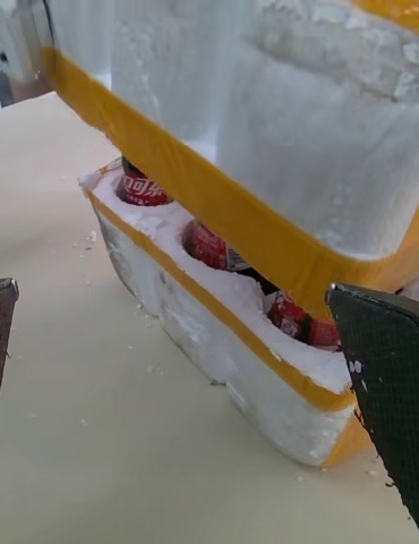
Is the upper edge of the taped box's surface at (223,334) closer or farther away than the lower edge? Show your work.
Normal (right, down, forward): [-0.79, 0.43, -0.44]
Result: closer
